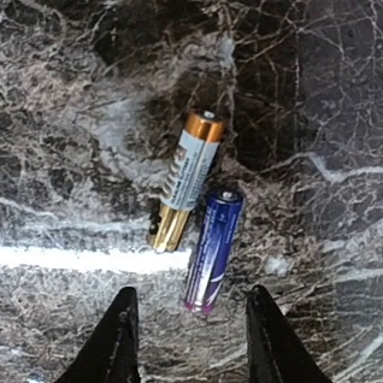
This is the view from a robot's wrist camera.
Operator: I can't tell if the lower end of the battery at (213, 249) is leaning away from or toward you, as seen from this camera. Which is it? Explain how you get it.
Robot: Ends: lower (196, 312); upper (229, 186)
Axis, upper to lower (right, down, forward): [-0.20, 0.91, 0.37]
Result: away
